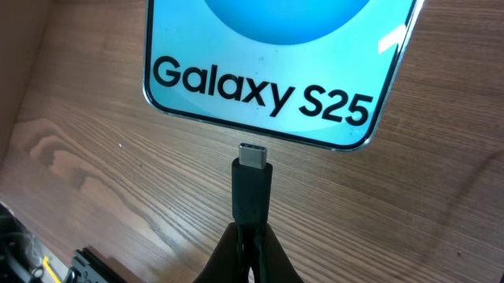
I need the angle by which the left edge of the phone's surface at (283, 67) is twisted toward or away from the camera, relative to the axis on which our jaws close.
Away from the camera by 8 degrees.
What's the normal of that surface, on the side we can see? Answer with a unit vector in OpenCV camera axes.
[-0.14, 0.29, -0.95]
